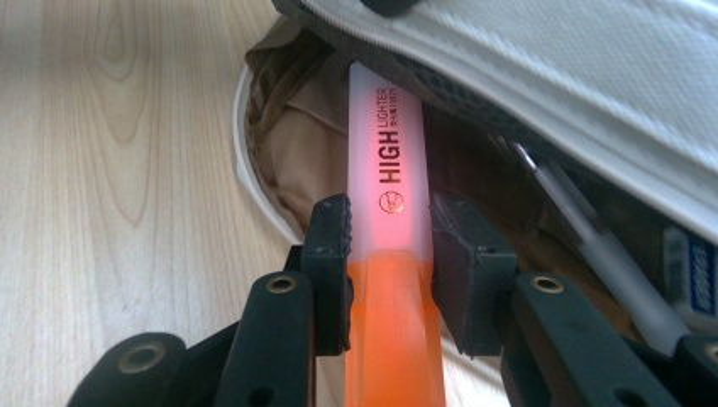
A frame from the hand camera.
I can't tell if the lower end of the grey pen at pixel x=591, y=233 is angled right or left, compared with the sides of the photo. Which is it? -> right
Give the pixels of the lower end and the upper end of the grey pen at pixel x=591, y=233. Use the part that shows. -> x=680, y=352 and x=522, y=139
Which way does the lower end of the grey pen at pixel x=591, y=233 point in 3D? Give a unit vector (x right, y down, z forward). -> [0.42, 0.84, -0.35]
